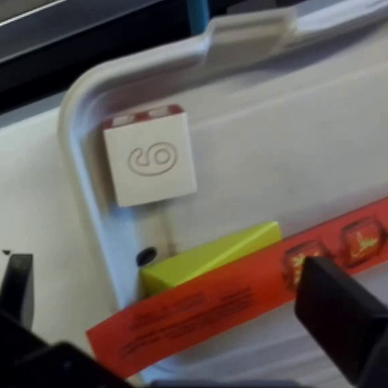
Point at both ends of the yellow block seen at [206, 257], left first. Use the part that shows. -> [137, 285] and [280, 228]
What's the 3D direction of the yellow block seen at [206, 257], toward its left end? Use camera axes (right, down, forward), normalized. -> [-0.89, 0.36, -0.28]
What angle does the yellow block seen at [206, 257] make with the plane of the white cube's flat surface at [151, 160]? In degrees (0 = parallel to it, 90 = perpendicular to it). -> 9°
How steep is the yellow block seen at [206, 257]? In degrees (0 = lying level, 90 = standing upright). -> 8°
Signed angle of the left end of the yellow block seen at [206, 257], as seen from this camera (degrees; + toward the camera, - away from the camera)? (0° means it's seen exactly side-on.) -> 15
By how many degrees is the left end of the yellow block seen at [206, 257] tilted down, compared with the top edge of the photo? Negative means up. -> 22
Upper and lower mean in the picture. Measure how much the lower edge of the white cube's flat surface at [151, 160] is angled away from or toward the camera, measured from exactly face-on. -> 12° away
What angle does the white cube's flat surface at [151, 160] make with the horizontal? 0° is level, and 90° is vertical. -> 3°
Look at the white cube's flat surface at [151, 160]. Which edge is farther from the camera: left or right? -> right
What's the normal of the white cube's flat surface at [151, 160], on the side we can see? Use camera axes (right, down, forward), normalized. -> [0.23, 0.27, -0.93]
